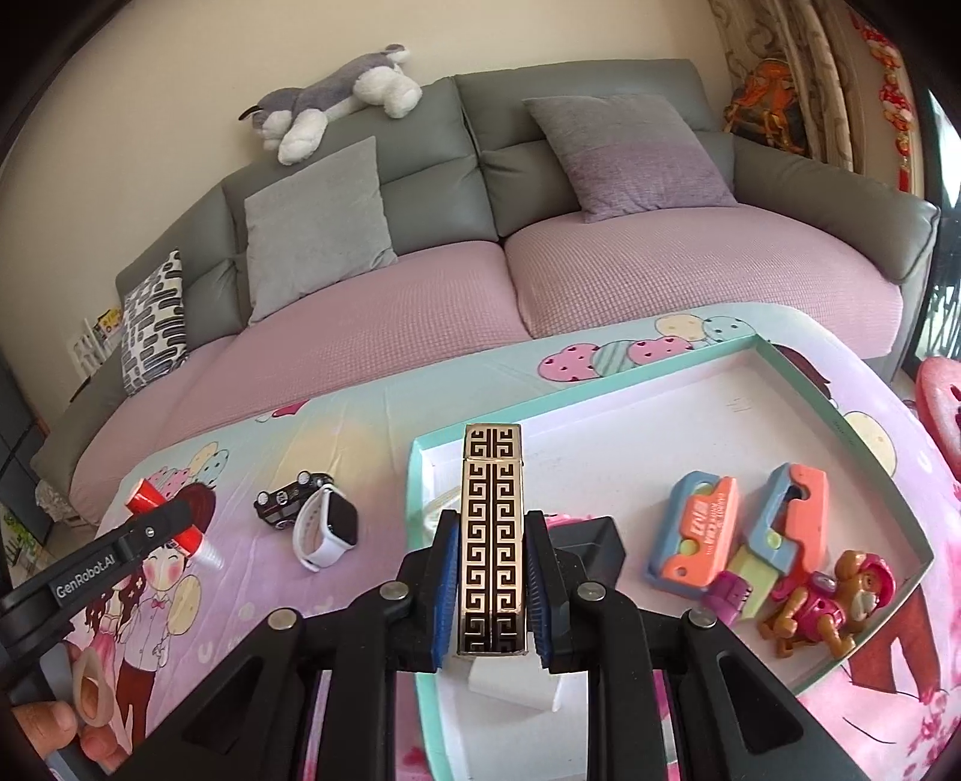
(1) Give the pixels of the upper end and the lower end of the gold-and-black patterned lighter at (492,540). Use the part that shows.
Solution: (488,423) and (495,656)
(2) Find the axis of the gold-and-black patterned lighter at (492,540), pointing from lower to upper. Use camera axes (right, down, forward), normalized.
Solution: (-0.01, -0.73, 0.68)
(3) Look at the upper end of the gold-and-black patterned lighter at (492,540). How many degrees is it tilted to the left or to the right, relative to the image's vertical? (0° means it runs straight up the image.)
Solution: left by 2°
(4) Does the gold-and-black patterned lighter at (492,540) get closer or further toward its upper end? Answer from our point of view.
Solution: further
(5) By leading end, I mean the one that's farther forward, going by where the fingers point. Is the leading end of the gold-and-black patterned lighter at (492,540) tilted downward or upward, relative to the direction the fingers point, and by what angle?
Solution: up by 37°
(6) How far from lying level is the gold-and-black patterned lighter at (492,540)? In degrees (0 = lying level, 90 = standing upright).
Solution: 8°
